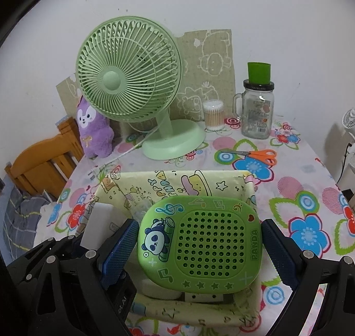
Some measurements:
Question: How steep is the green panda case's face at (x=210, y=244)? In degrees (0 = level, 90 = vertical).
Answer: 15°

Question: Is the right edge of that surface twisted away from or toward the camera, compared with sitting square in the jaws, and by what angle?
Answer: 1° toward

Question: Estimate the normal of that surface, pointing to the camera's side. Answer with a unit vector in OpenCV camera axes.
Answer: (-0.13, -0.56, -0.82)

